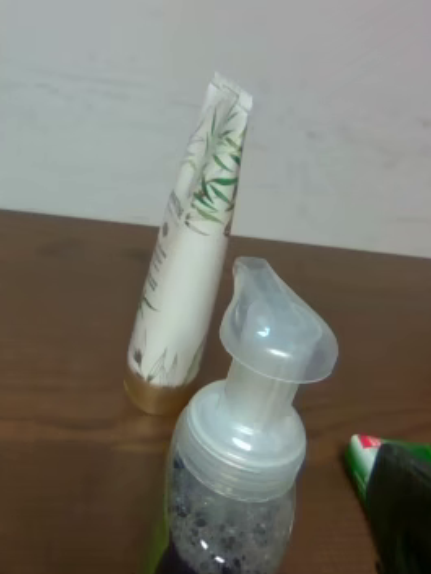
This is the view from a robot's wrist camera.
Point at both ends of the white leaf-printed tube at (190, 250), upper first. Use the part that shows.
(234, 78) and (148, 411)
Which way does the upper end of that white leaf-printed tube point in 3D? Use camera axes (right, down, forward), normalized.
[0.25, -0.86, -0.45]
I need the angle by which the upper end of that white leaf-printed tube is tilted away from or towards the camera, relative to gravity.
away from the camera by 1 degree
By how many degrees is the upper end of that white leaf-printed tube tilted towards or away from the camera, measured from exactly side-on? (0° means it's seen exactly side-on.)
towards the camera by 26 degrees
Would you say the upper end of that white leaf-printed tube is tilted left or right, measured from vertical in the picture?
right
